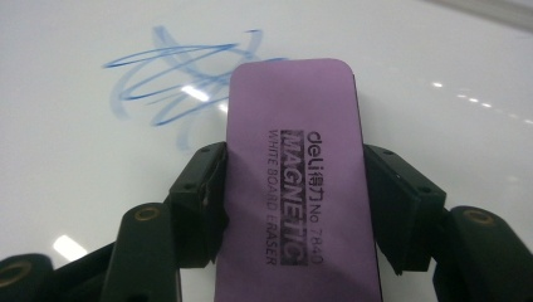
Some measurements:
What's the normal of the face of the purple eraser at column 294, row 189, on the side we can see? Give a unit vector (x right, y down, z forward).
[-0.08, -0.30, -0.95]
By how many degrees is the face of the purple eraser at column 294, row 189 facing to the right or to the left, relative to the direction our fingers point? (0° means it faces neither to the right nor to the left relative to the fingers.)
To the left by 6 deg.
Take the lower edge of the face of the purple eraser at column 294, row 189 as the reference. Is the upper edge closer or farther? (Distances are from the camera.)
Farther.
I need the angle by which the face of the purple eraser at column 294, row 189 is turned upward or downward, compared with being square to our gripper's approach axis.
Upward by 35 deg.
